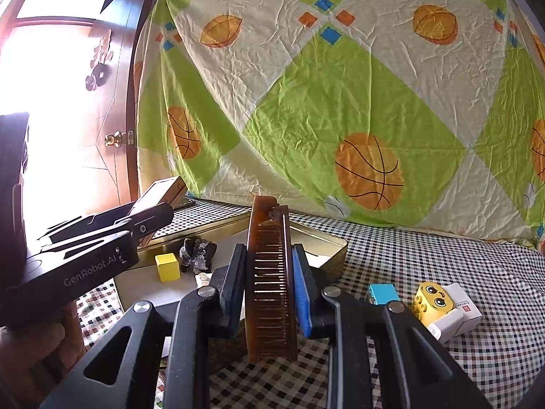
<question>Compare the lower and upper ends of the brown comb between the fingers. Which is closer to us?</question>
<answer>Lower</answer>
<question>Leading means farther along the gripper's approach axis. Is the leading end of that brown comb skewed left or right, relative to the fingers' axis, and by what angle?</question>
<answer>1 deg left</answer>
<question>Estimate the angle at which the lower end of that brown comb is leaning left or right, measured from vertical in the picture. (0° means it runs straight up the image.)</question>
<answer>1 deg right</answer>
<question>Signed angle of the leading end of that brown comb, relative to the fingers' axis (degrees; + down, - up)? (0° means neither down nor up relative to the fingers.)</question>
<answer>-36</answer>
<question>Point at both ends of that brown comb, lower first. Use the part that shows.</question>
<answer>column 270, row 363 and column 268, row 195</answer>
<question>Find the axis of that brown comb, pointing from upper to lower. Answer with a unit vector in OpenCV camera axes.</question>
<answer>x=0.03, y=0.81, z=-0.59</answer>
